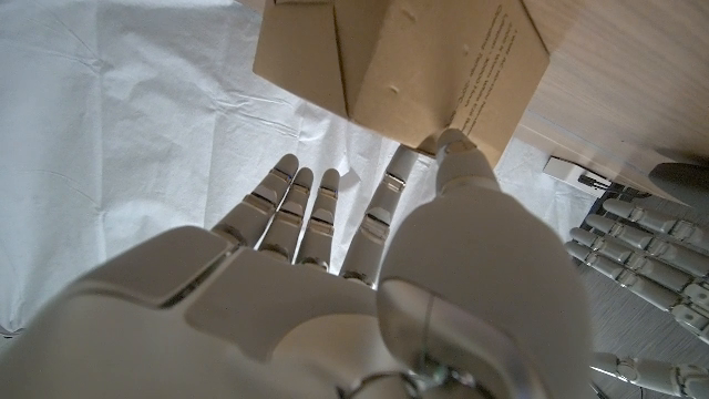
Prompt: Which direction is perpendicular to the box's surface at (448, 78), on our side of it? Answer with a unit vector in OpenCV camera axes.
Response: [0.44, 0.44, -0.78]

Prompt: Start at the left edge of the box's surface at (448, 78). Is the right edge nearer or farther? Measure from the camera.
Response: Farther

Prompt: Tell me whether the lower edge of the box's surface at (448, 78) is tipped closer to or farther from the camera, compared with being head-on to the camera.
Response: Farther from the camera

